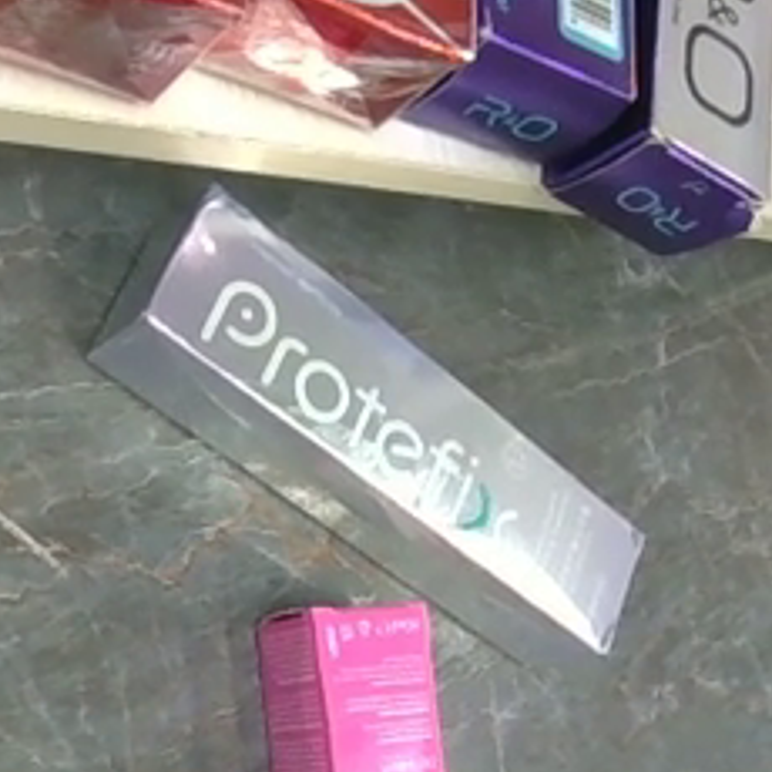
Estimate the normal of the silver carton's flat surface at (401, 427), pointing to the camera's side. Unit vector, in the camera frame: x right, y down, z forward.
(0.58, -0.25, -0.77)

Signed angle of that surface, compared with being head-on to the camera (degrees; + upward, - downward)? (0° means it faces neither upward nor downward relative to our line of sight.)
16

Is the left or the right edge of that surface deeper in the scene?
Right.

